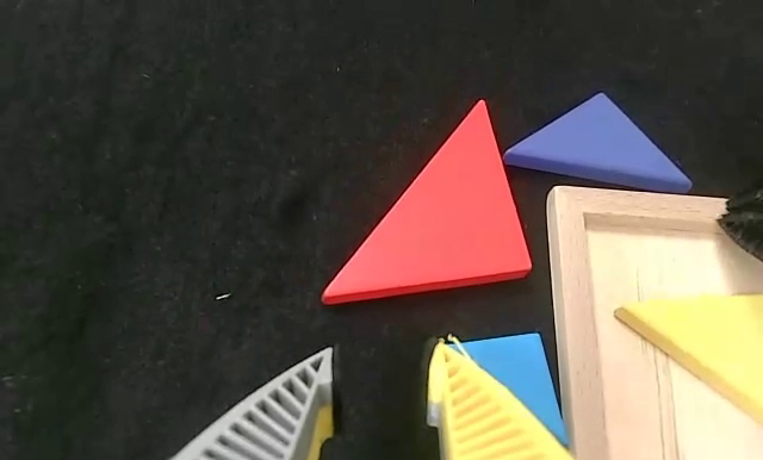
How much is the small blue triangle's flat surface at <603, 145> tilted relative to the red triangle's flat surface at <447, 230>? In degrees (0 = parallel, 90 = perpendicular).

3°

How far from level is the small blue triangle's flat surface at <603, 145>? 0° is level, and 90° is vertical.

0°

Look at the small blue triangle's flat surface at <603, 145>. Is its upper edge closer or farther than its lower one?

farther

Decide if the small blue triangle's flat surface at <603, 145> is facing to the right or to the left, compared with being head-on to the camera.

right

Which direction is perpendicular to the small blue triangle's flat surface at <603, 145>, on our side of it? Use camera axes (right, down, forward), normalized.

x=0.08, y=-0.45, z=-0.89

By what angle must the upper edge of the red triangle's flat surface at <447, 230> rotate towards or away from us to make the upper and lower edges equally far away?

turn it towards us by 24°

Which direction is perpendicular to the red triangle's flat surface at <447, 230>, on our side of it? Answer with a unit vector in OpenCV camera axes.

x=0.07, y=-0.41, z=-0.91

